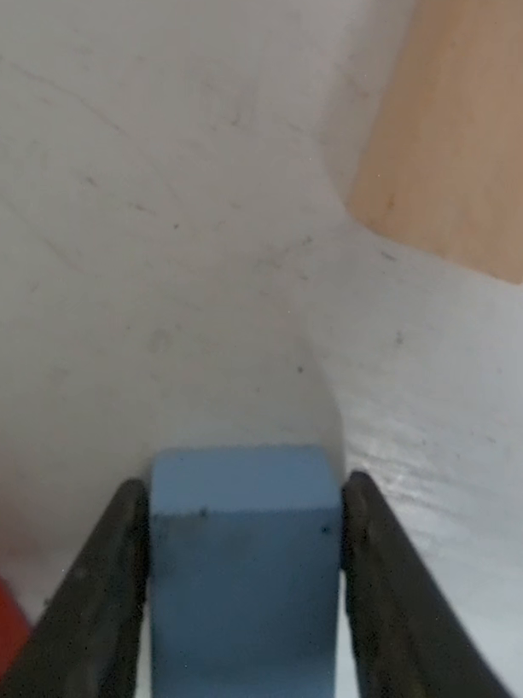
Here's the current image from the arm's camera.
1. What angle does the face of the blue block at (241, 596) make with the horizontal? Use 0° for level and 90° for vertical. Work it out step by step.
Normal (right, down, forward): (0.11, 0.36, -0.93)
Up: (0.09, 0.44, -0.89)
Result: 5°.
